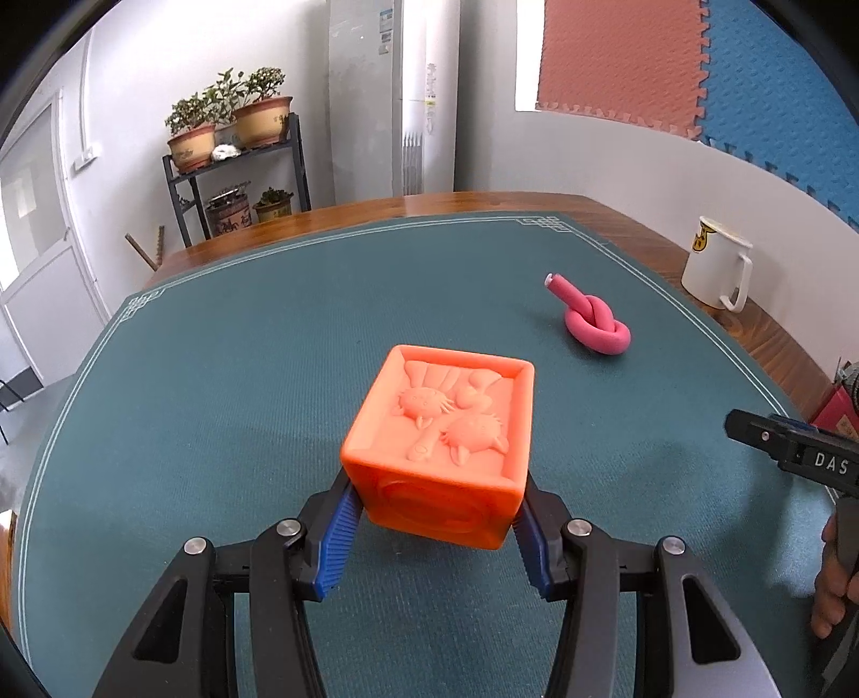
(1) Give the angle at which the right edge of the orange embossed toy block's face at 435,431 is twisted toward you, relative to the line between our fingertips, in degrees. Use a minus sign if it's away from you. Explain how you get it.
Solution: Normal (right, down, forward): x=-0.07, y=-0.77, z=-0.63
Line between the fingertips: x=1.00, y=0.01, z=0.00
Result: 4
